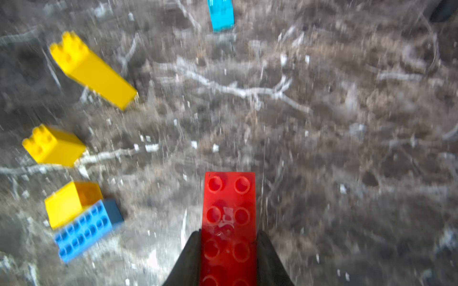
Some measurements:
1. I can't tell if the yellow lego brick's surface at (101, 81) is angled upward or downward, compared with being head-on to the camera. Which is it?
Downward.
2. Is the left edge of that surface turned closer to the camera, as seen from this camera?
Yes.
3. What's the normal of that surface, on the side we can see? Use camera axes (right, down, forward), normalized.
(0.72, 0.66, -0.23)
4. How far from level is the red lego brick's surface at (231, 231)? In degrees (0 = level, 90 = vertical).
9°.
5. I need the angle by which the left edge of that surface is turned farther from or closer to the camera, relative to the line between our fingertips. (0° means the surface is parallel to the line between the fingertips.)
Farther from the camera by 4°.
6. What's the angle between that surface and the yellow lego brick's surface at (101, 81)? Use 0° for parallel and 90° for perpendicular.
85°.
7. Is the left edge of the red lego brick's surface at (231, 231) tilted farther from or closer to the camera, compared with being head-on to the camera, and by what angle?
Farther from the camera by 2°.
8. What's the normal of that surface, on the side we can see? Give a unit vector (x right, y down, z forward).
(-0.06, -0.39, -0.92)
